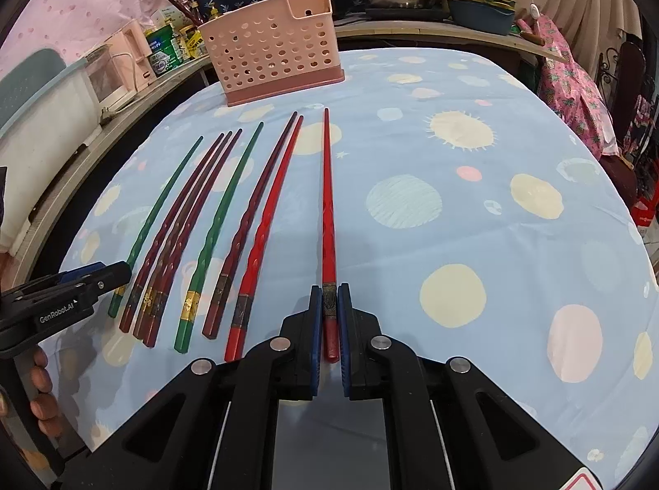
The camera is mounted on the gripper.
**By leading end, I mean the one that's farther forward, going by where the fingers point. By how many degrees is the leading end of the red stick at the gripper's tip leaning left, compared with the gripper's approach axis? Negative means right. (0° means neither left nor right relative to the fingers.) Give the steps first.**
Ends: upper (326, 108); lower (331, 362)
Axis, lower to upper (right, down, forward): x=-0.02, y=-0.81, z=0.59
Fingers: x=0.00, y=-0.31, z=0.95
Result: 2

